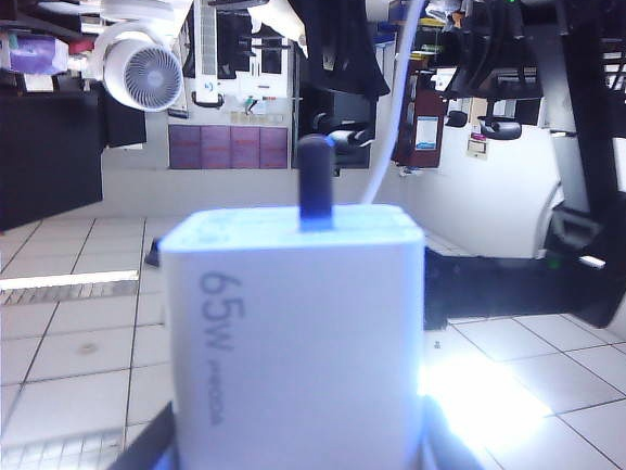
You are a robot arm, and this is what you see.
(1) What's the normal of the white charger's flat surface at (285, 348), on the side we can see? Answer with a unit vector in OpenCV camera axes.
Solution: [0.06, 0.20, -0.98]
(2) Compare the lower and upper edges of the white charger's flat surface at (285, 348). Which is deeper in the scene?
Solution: The lower edge
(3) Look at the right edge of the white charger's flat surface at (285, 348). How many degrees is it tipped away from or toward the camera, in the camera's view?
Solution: Away from the camera by 1°
